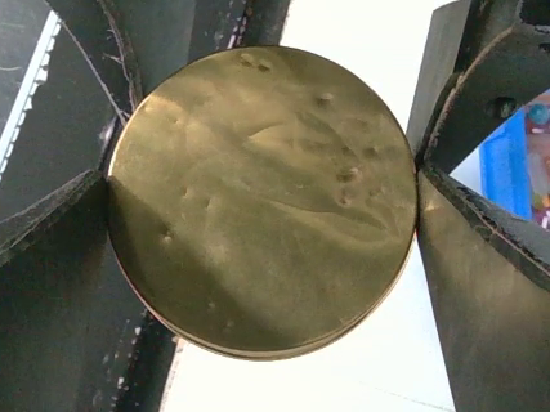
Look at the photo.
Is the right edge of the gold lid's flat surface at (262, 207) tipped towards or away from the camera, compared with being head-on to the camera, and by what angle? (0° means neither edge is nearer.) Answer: towards the camera by 4 degrees
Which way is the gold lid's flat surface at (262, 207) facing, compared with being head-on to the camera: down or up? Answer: up
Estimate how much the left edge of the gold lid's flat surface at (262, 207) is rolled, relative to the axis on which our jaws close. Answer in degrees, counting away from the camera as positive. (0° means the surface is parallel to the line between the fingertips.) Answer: 3
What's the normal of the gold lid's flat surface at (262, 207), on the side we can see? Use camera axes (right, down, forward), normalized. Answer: [-0.05, -0.17, -0.98]
